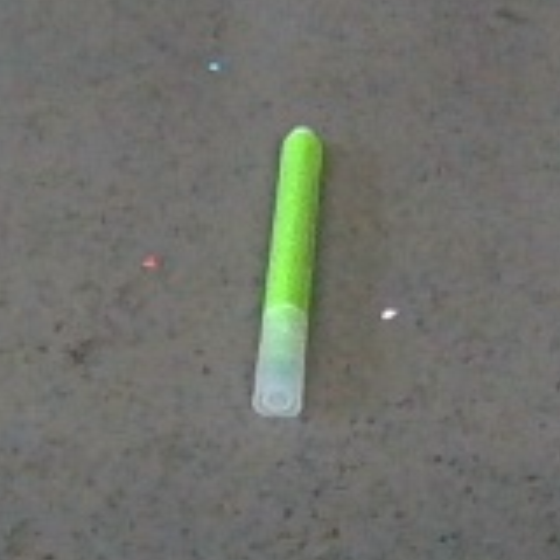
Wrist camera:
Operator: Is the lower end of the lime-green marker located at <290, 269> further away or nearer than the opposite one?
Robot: nearer
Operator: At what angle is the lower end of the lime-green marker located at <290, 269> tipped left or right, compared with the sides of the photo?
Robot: 5 degrees left
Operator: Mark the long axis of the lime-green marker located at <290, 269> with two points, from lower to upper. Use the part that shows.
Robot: <276, 416> and <302, 127>
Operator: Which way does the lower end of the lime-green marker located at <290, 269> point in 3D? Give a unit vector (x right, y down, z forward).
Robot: (-0.07, 0.72, -0.69)
